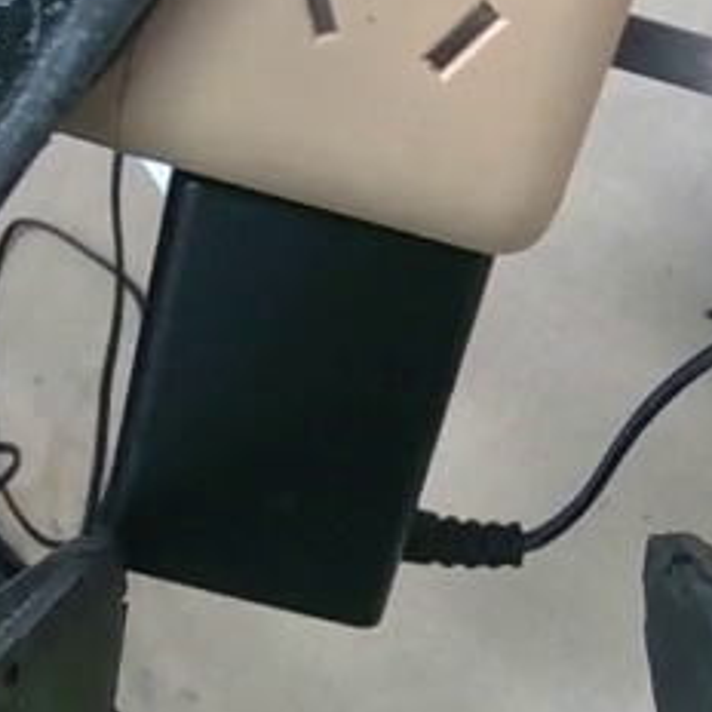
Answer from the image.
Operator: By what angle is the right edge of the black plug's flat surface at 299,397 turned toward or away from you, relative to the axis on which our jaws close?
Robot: away by 6°
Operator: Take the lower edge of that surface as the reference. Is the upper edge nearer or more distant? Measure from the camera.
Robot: nearer
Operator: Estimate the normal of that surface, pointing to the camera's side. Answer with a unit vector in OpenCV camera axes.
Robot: x=0.08, y=0.33, z=-0.94
